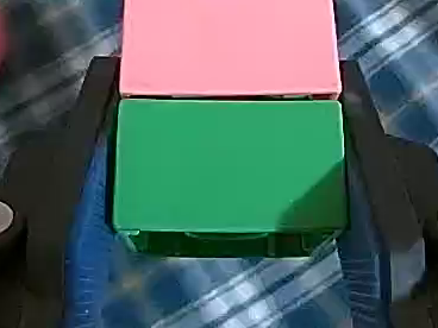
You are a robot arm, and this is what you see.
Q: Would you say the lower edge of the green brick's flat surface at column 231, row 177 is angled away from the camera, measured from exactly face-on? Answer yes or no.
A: No.
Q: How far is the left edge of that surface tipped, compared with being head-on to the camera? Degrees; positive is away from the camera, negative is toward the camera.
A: 2
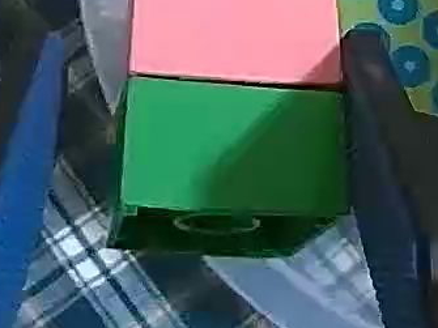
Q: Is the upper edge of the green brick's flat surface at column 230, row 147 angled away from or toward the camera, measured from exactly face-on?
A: Away from the camera.
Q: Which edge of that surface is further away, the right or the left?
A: The right edge.
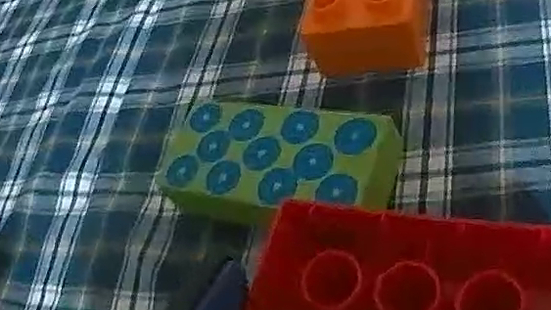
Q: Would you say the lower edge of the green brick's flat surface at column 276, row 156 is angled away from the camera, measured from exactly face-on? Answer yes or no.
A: No.
